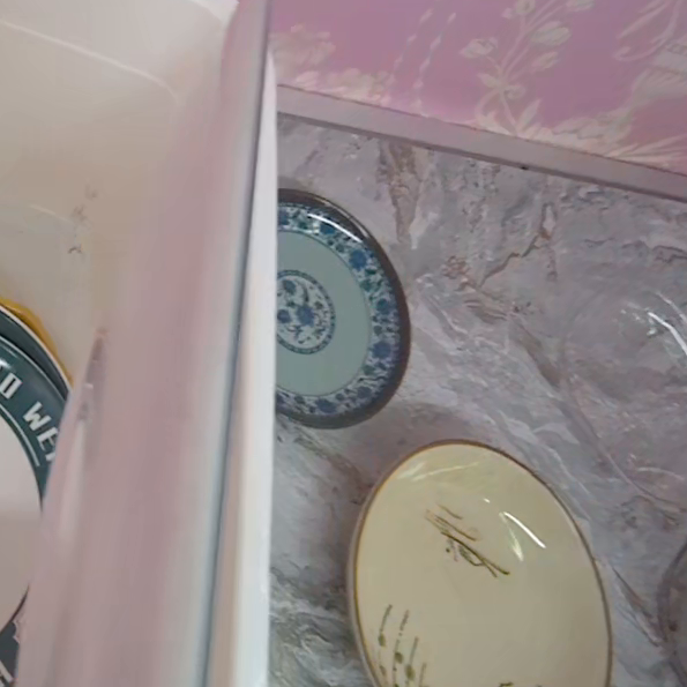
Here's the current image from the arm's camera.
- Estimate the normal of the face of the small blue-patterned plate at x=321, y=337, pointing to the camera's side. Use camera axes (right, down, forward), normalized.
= [0.56, -0.30, -0.77]
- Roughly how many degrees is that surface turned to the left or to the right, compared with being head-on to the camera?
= 35 degrees right
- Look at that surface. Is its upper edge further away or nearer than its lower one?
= Further away
